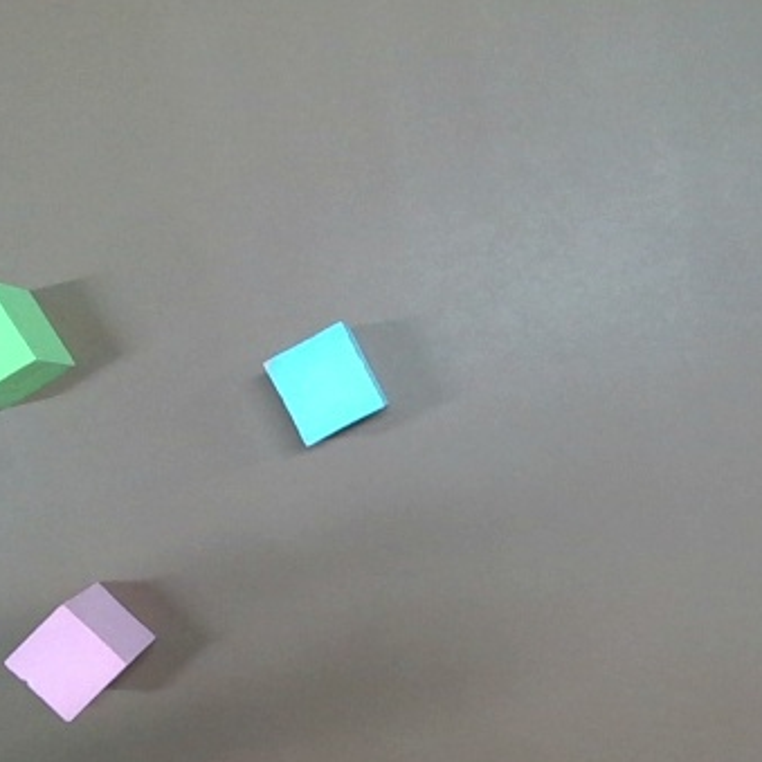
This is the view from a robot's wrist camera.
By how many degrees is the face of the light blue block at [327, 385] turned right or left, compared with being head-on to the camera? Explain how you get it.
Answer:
Normal (right, down, forward): [-0.08, -0.02, -1.00]
Result: Left by 8 deg.
